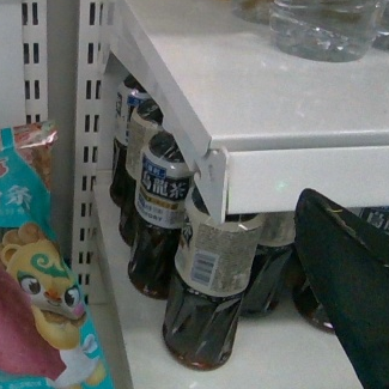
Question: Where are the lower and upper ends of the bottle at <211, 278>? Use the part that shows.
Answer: <193, 368> and <228, 194>

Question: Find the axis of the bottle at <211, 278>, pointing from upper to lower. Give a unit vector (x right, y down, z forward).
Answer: x=-0.14, y=0.79, z=0.60

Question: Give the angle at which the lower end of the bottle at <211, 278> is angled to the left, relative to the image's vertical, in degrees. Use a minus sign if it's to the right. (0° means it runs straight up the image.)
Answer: 12

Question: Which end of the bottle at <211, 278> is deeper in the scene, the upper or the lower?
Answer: Lower

